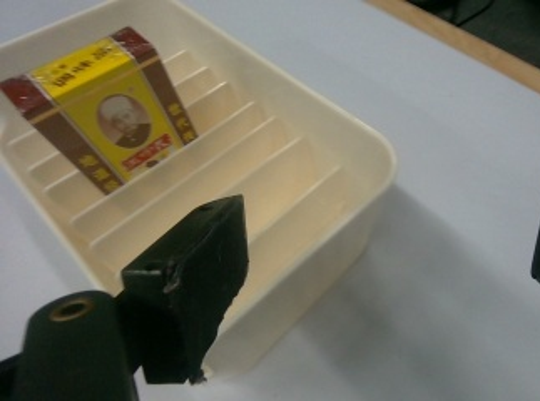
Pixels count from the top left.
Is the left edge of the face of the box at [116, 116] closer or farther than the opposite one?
Closer
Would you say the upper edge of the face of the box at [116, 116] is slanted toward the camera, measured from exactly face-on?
Yes
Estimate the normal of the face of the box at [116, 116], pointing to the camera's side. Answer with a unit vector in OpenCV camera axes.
[0.62, 0.60, -0.51]
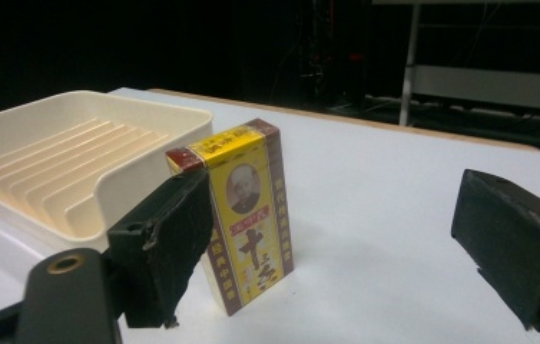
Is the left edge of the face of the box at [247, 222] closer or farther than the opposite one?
Closer
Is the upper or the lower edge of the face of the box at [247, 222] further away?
Lower
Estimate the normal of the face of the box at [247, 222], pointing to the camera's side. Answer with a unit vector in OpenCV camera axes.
[0.59, 0.39, -0.71]
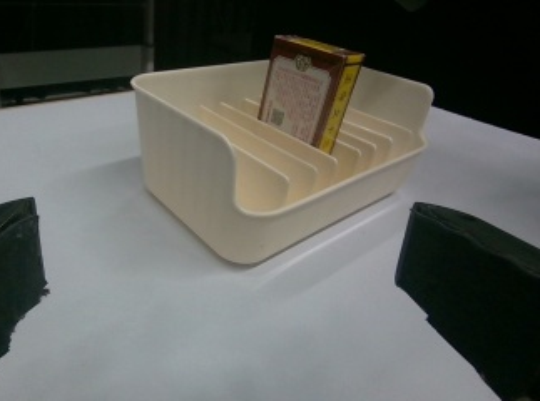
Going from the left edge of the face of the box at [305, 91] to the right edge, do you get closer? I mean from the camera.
Yes
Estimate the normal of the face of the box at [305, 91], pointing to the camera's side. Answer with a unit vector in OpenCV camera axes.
[-0.62, 0.30, -0.73]
